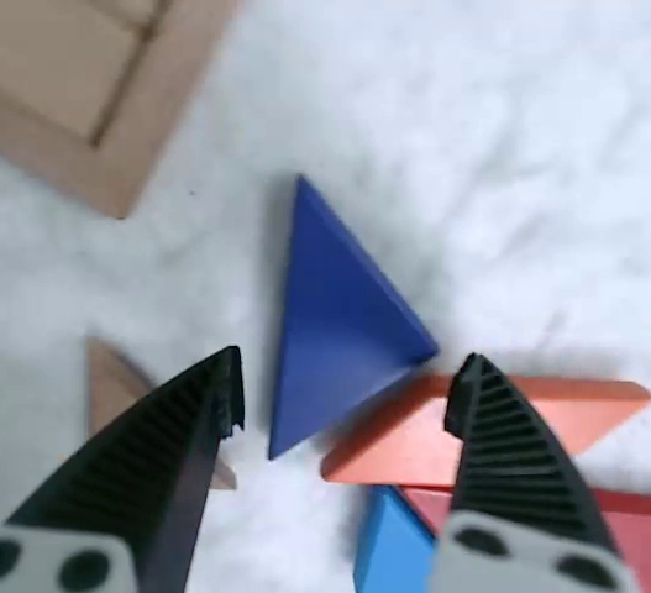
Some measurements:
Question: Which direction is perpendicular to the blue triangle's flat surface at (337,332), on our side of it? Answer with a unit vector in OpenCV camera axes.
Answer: x=0.04, y=0.33, z=-0.94

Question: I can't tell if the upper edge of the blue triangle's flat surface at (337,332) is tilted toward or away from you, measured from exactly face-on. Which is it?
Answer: toward

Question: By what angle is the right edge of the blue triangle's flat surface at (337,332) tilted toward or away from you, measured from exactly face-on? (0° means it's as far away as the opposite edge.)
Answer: 3° away

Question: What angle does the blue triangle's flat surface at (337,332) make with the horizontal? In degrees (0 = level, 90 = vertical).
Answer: 1°

